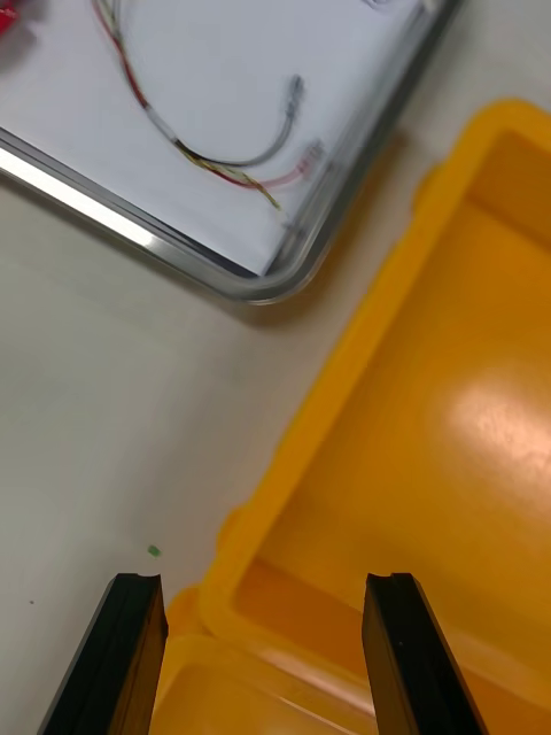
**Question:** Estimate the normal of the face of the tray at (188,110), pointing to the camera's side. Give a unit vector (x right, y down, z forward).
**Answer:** (0.09, 0.04, -1.00)

